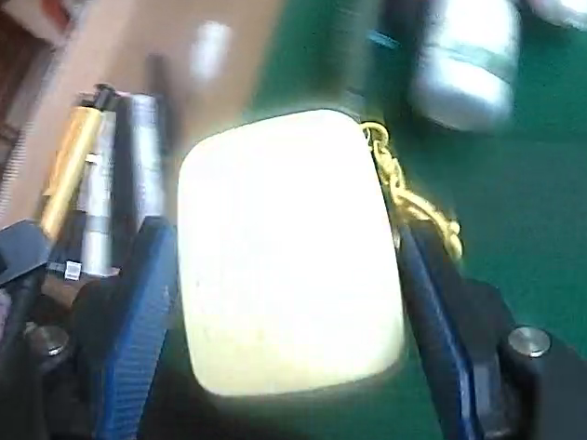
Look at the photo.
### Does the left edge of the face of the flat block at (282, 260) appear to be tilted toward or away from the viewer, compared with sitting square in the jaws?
away from the viewer

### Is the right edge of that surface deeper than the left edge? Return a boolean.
false

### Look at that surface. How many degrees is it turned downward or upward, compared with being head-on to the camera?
13 deg upward

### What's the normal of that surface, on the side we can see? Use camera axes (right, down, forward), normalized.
[-0.22, -0.28, -0.94]

